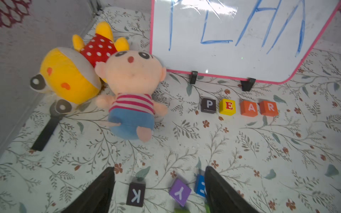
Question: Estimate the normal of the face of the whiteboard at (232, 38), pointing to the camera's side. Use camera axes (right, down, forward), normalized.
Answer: [-0.02, 0.52, -0.86]

